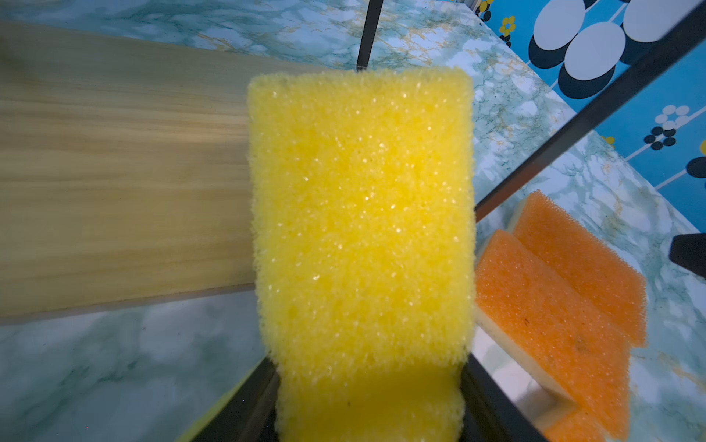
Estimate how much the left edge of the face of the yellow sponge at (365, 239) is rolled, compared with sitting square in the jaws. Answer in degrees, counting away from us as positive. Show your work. Normal (right, down, forward): [-0.07, 0.11, -0.99]
Line between the fingertips: [1.00, 0.00, -0.05]
Result: 1
